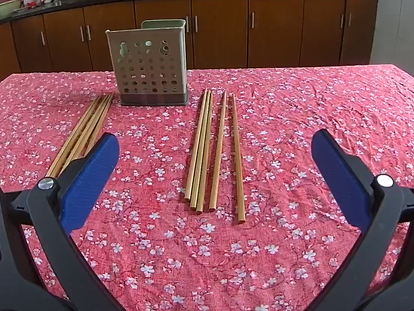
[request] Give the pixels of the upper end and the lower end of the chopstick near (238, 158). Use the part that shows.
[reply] (233, 94) and (242, 222)
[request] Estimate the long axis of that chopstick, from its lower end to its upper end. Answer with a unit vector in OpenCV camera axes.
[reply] [0.06, -0.70, 0.71]
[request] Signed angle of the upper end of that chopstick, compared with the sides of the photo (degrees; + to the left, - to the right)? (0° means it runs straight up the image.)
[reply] 4
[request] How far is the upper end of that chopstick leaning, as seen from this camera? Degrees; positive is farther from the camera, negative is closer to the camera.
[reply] 49
